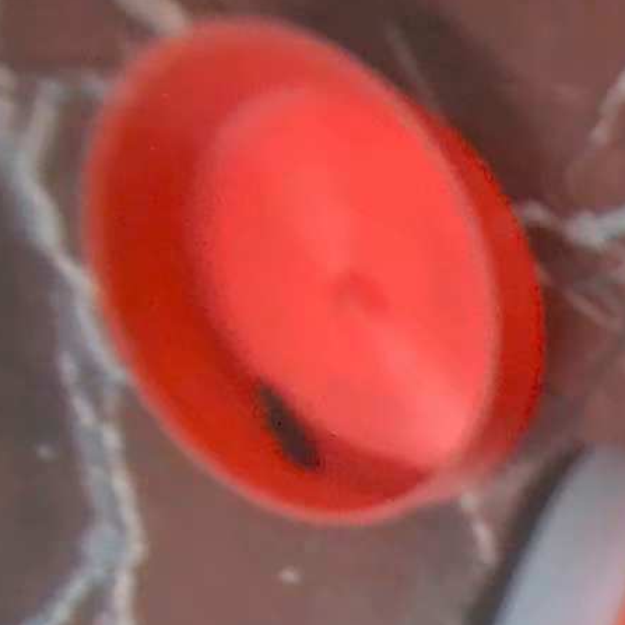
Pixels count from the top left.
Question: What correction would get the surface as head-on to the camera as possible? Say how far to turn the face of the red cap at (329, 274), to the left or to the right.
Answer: turn it 37 degrees to the right

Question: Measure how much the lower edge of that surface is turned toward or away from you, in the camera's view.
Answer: 3 degrees away from me

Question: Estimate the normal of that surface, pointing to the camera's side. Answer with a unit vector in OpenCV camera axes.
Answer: x=-0.62, y=0.07, z=-0.78

